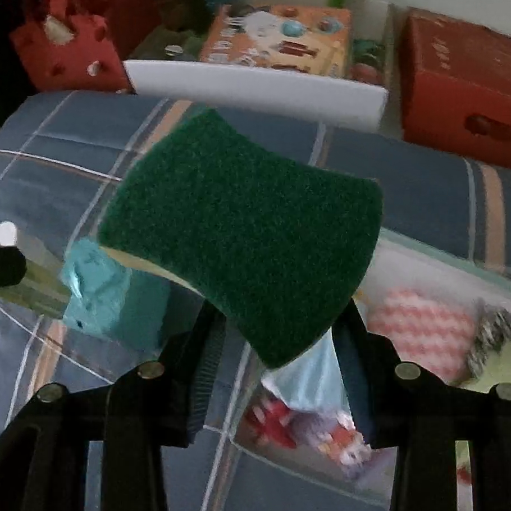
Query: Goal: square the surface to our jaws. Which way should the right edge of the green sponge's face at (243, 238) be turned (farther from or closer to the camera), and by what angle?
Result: turn it 6 degrees farther from the camera
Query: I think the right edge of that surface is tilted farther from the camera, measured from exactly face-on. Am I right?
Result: no
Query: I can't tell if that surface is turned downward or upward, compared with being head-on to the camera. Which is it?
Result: upward
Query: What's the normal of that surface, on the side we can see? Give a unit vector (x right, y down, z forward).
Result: [-0.14, -0.33, -0.93]
